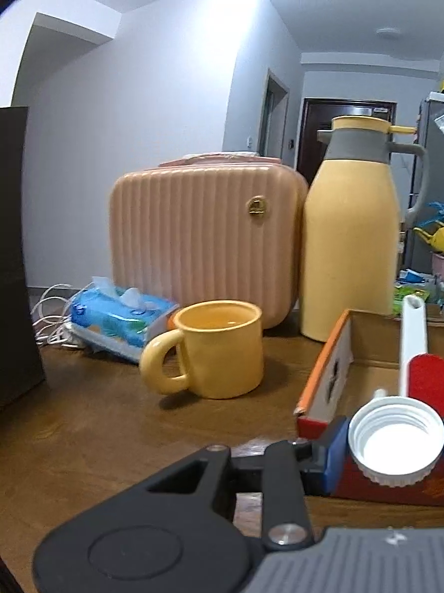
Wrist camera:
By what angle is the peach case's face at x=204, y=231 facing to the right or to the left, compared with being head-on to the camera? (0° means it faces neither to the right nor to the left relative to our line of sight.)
Left by 24°.
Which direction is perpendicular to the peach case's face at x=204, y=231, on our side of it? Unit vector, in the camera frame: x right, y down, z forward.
x=-0.35, y=0.27, z=-0.90
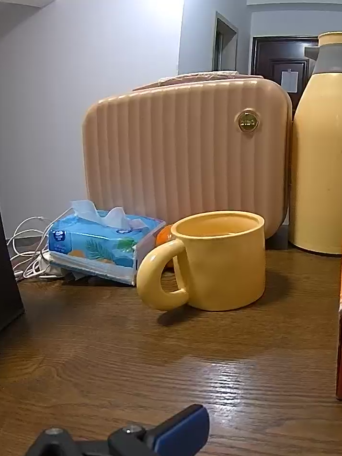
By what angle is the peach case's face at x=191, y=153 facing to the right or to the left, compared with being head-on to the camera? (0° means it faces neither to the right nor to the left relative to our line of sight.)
Left by 19°.
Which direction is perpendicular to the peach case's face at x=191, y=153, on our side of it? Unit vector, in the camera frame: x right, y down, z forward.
x=-0.35, y=0.29, z=-0.89
